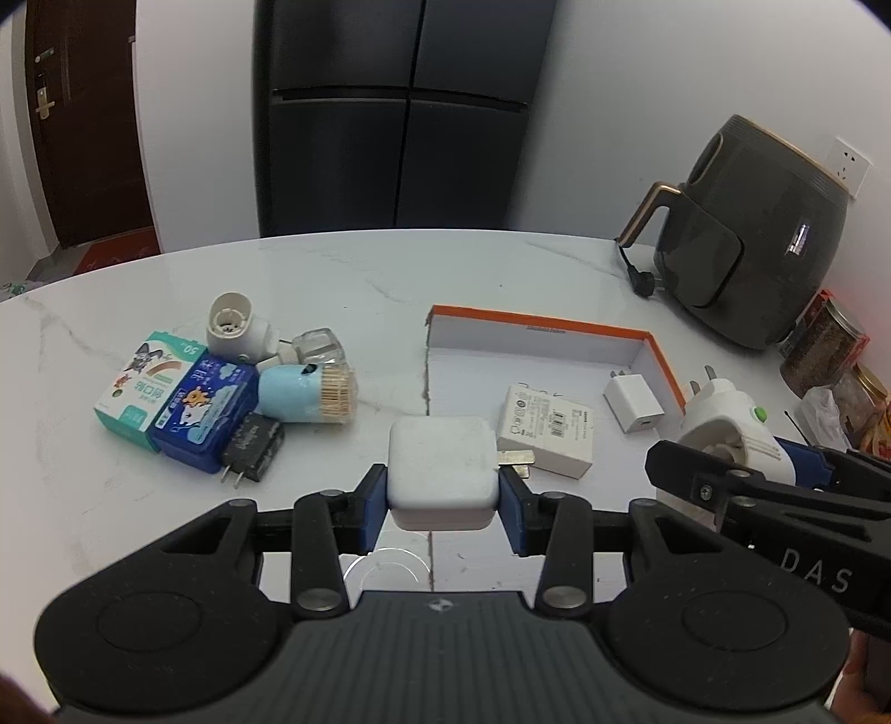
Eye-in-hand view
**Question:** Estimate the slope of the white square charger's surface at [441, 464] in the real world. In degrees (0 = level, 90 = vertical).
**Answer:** 8 degrees.

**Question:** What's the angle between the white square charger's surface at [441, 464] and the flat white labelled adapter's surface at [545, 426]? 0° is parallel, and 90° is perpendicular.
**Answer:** 8 degrees.

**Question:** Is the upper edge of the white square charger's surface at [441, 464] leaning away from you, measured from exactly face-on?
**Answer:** Yes.

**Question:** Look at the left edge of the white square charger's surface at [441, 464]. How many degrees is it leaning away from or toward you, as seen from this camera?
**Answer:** 0 degrees.

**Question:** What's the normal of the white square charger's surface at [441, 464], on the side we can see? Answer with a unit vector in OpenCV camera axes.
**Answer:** [0.01, -0.71, -0.70]

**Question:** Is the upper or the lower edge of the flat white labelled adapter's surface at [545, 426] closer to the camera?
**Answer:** The lower edge.

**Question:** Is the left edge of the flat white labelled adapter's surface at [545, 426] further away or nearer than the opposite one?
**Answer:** Nearer.

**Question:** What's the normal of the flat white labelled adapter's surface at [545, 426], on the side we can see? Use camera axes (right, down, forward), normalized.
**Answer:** [0.13, -0.68, -0.72]

